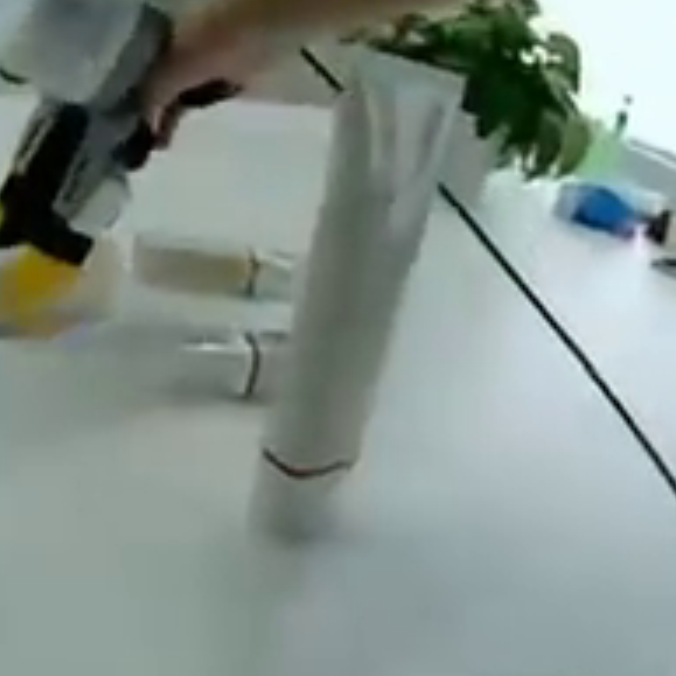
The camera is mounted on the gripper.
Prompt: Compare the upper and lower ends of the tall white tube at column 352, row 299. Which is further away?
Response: Lower.

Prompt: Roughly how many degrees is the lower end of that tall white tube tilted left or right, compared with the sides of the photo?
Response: Left by 14 degrees.

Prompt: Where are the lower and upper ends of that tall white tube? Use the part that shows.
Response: column 287, row 537 and column 409, row 61

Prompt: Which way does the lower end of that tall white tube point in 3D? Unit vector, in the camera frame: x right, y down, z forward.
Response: (-0.24, 0.89, 0.38)

